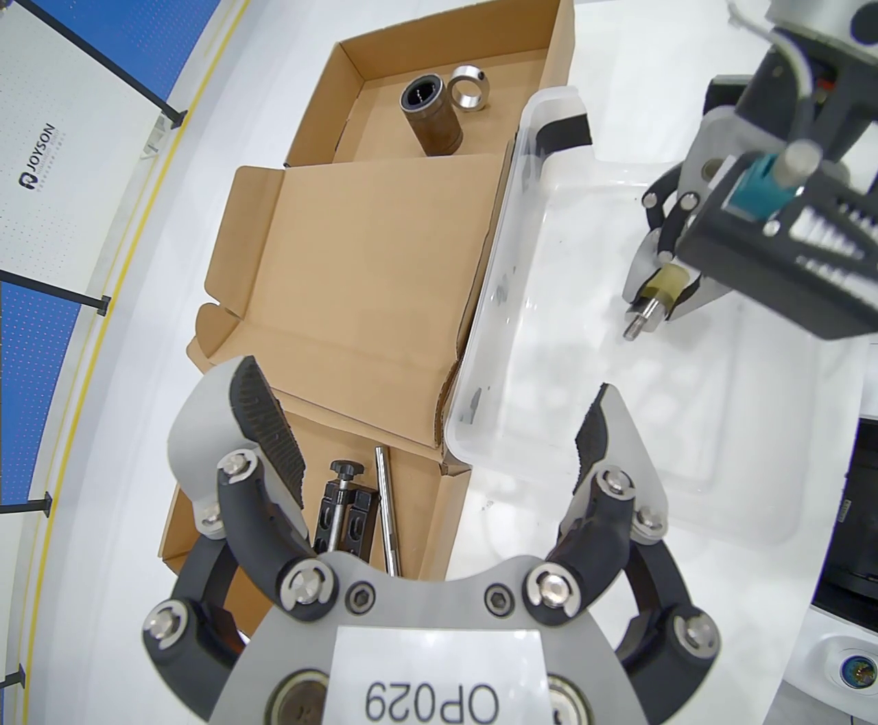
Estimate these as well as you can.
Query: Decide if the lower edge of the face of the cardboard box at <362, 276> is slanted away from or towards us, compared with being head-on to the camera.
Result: Towards.
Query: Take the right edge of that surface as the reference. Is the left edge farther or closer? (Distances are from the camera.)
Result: Farther.
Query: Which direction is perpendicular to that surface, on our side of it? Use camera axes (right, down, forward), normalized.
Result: x=-0.36, y=-0.16, z=-0.92
